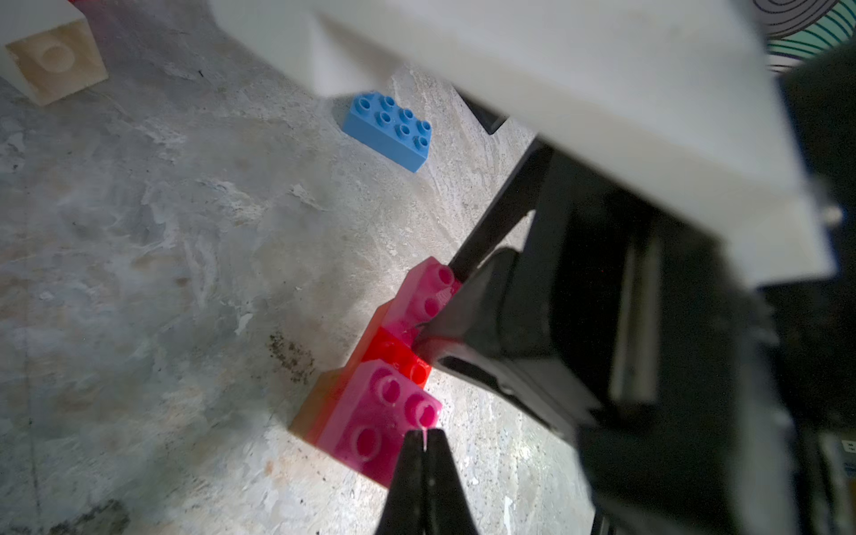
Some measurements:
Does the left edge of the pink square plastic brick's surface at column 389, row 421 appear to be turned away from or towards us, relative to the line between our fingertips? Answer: Towards us
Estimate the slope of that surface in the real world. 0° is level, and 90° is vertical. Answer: 6°
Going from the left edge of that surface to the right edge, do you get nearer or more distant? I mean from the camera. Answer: More distant
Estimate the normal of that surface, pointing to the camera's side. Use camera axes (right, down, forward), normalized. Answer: (0.45, -0.24, -0.86)
